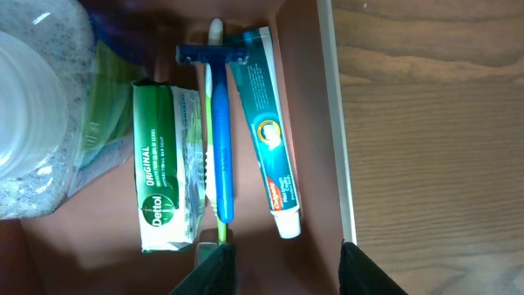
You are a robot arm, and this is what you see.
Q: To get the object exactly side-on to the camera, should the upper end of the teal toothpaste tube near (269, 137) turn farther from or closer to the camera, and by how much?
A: Turn it 2° closer to the camera.
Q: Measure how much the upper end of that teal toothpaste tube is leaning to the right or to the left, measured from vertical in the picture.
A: 12° left.
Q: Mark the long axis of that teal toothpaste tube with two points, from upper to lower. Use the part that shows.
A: (247, 30) and (291, 238)
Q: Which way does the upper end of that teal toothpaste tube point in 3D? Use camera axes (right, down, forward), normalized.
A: x=-0.21, y=-0.98, z=0.00
